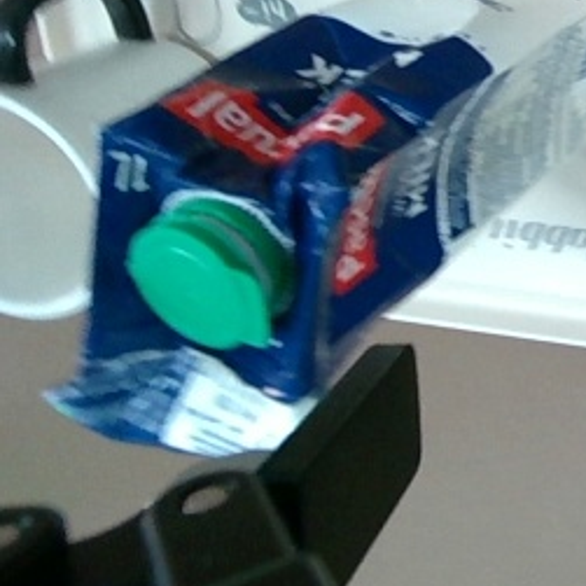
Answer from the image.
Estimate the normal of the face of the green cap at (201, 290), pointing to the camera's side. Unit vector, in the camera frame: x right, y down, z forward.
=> (-0.56, 0.54, -0.63)
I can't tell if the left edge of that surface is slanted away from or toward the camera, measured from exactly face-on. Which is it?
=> Away from the camera.
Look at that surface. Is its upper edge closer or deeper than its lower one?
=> Closer.
